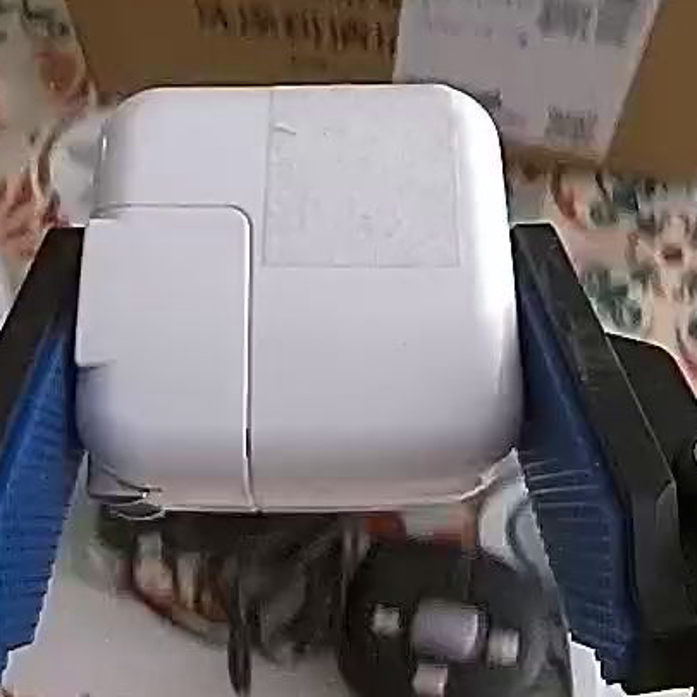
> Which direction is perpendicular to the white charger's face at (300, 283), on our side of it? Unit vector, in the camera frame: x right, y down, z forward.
(0.01, -0.28, -0.96)
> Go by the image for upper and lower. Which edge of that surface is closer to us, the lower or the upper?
Lower
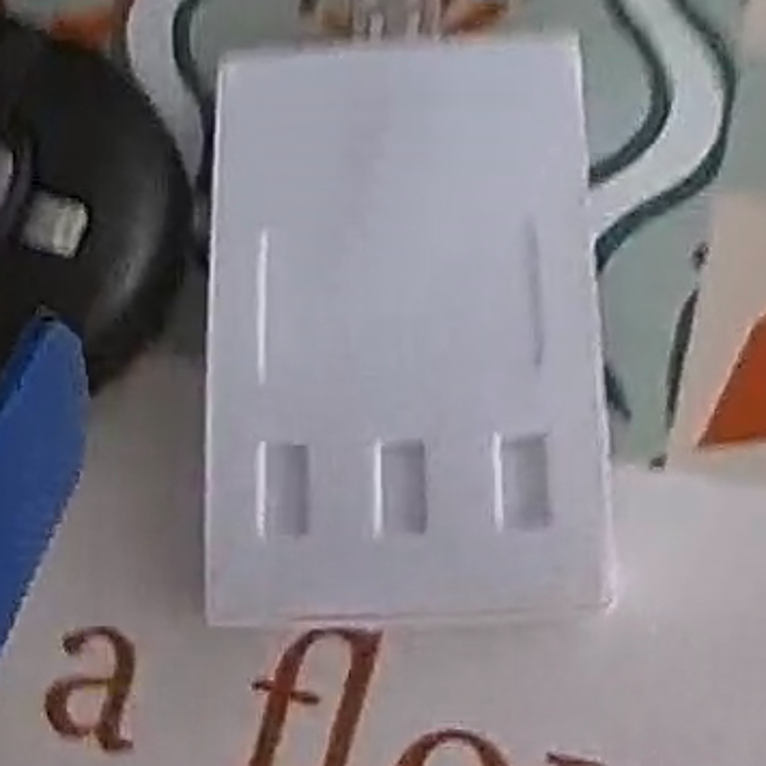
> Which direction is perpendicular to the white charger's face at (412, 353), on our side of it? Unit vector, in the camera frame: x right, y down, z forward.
(-0.13, -0.20, -0.97)
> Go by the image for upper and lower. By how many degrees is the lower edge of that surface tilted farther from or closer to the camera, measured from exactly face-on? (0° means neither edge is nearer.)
13° closer
